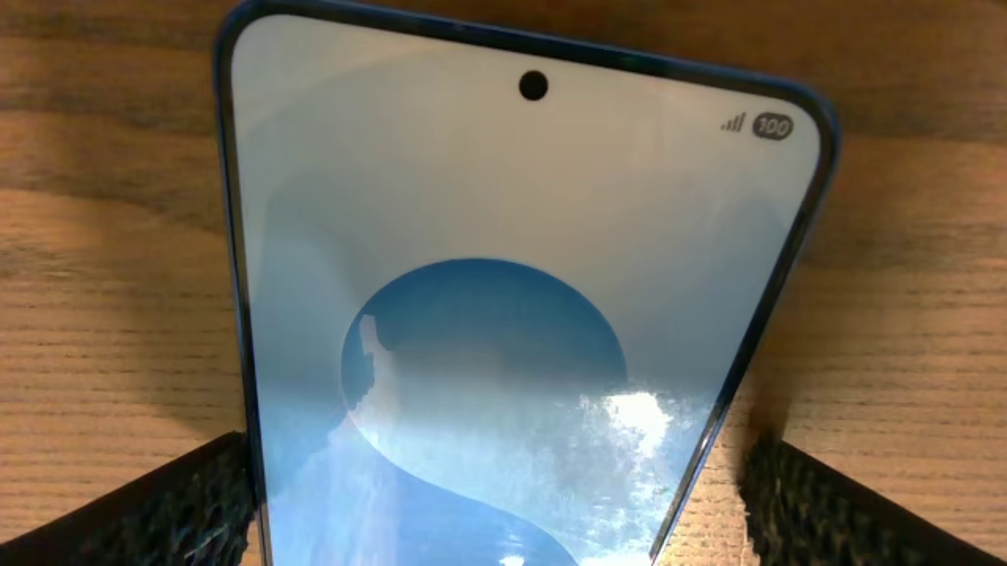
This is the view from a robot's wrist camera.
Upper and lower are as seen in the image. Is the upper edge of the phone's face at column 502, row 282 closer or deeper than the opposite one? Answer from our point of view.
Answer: Closer.
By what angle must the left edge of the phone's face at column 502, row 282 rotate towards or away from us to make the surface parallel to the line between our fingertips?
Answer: Turn it towards us by 2°.
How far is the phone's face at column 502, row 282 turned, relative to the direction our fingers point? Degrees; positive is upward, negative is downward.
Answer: -1
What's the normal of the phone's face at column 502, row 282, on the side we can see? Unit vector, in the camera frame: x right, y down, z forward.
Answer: [-0.05, 0.45, -0.89]
